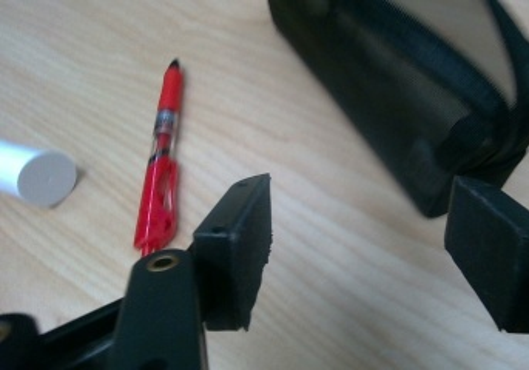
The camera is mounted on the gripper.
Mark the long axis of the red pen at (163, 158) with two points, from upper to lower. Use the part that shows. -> (173, 59) and (153, 255)
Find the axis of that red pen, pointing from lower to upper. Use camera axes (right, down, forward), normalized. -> x=-0.09, y=-0.80, z=0.59
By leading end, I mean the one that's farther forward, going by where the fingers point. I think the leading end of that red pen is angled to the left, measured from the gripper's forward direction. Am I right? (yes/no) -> Yes
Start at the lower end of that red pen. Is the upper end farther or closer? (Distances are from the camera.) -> Farther
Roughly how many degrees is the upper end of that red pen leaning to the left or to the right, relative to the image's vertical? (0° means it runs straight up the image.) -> 6° right
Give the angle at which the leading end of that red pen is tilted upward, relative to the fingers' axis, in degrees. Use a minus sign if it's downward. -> 37
